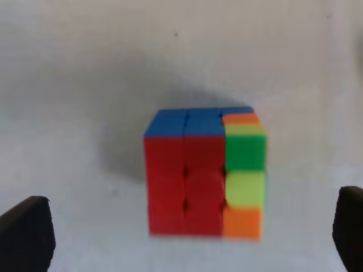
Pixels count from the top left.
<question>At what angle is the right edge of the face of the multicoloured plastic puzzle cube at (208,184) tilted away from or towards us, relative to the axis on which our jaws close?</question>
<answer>4 degrees towards</answer>
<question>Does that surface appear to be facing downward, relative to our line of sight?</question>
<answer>Yes</answer>
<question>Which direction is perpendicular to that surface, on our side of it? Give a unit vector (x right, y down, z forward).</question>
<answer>x=-0.07, y=0.36, z=-0.93</answer>
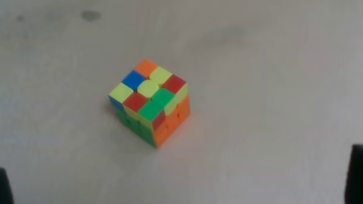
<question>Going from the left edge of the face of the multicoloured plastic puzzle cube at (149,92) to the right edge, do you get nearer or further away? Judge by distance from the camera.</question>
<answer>Nearer</answer>
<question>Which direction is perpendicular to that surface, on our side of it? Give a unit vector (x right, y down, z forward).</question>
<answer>x=-0.07, y=-0.54, z=-0.84</answer>
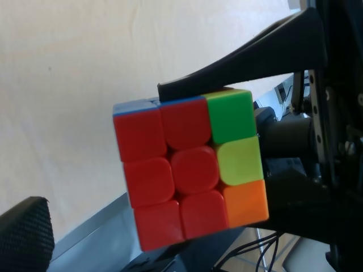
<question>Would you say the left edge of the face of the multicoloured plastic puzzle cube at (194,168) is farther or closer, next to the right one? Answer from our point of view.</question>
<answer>Closer</answer>
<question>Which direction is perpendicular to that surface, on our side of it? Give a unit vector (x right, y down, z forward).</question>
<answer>x=0.12, y=0.15, z=-0.98</answer>
